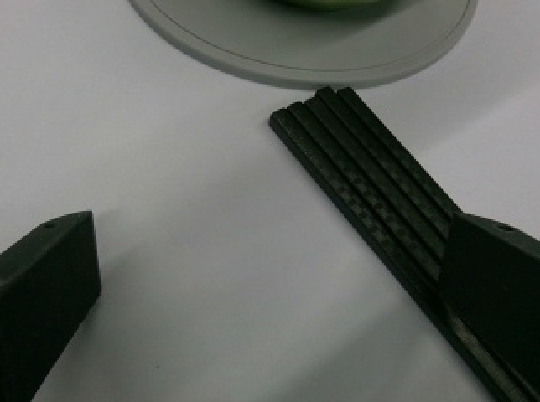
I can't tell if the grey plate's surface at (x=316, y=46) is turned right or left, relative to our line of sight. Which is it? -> right
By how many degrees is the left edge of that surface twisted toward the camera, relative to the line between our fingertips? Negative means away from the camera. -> 3
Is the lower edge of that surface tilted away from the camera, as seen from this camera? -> no
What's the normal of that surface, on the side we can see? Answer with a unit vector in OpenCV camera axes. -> x=0.14, y=-0.38, z=-0.91
